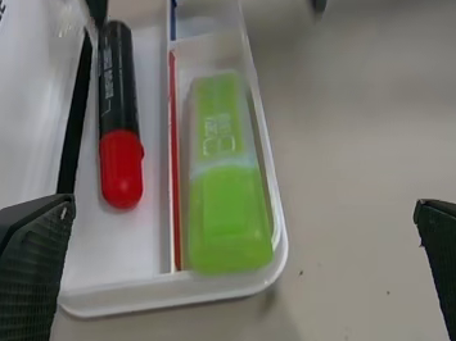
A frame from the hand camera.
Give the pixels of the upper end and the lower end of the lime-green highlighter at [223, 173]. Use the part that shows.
[216, 73] and [229, 272]

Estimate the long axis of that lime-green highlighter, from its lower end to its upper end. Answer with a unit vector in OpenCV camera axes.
[-0.05, -0.69, 0.72]

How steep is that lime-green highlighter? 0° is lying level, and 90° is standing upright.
5 degrees.

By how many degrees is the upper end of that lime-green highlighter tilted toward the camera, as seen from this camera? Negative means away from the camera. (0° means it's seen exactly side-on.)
-48

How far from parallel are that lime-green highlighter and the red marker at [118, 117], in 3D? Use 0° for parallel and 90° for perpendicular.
9 degrees.

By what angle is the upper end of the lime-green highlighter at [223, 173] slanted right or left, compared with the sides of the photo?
4 degrees left.

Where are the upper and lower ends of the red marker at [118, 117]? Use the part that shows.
[113, 21] and [123, 209]

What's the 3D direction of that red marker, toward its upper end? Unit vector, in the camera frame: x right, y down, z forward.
[-0.17, -0.75, 0.63]

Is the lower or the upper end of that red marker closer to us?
The lower end.

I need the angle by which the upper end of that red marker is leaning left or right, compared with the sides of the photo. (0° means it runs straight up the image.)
3 degrees left.

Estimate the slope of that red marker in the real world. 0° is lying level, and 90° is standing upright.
1 degree.

